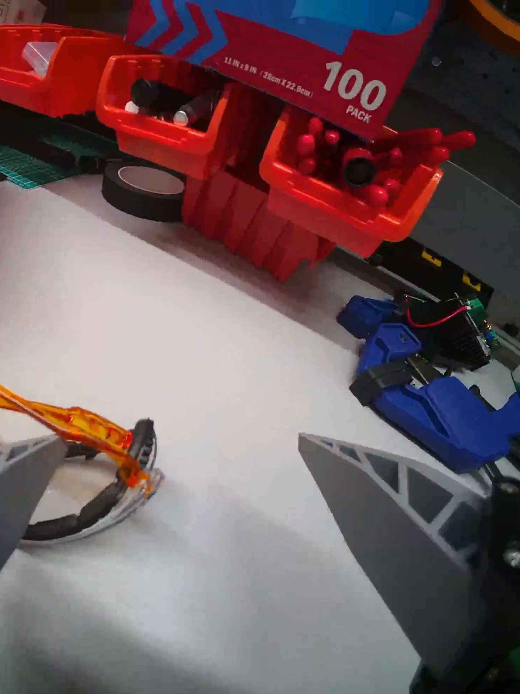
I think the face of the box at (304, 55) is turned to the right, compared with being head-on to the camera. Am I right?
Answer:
Nope.
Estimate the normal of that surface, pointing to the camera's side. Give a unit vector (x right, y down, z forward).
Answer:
x=-0.31, y=0.60, z=-0.74
